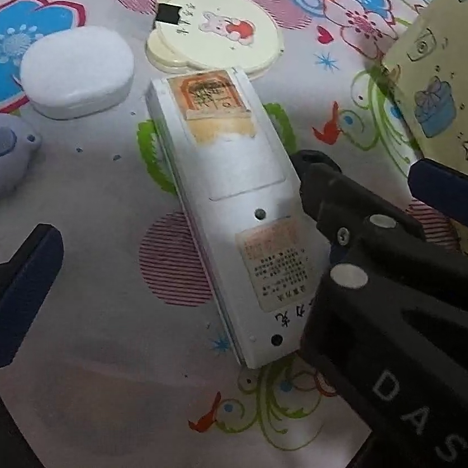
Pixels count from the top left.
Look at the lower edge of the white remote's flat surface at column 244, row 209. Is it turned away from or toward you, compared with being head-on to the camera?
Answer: Toward me.
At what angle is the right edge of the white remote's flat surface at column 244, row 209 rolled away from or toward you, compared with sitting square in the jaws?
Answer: 6° away from me.
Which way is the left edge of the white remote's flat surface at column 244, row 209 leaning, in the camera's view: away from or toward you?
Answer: Toward me.
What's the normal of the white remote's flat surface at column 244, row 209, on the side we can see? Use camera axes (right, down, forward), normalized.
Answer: x=0.23, y=-0.26, z=-0.94
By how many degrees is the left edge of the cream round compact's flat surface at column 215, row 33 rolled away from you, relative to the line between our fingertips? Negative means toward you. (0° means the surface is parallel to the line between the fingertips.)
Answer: -8
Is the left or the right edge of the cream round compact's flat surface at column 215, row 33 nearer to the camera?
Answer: The left edge.
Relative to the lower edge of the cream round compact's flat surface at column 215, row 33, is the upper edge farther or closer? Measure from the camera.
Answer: Farther.
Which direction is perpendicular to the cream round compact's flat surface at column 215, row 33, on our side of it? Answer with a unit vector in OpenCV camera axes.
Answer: x=0.25, y=-0.25, z=-0.93
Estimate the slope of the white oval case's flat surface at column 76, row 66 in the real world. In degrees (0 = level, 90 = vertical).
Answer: 3°.
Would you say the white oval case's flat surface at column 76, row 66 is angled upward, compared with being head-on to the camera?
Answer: Yes.
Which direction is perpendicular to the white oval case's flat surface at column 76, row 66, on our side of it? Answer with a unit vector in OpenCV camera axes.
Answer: x=0.28, y=-0.23, z=-0.93
